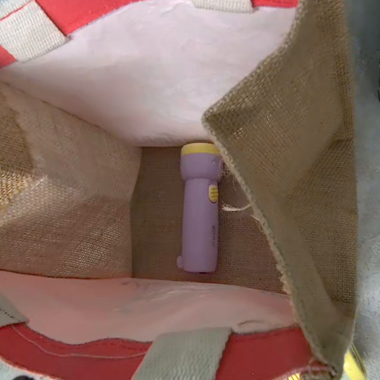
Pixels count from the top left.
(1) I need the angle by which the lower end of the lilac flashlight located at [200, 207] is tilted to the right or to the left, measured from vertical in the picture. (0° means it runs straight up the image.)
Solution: 0°
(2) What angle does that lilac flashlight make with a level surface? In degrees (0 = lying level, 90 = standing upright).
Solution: 6°
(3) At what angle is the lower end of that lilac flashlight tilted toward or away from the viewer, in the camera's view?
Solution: 5° toward
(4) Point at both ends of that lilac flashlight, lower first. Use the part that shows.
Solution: [199, 272] and [200, 142]
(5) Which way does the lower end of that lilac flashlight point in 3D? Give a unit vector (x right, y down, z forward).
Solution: x=-0.01, y=0.99, z=-0.13
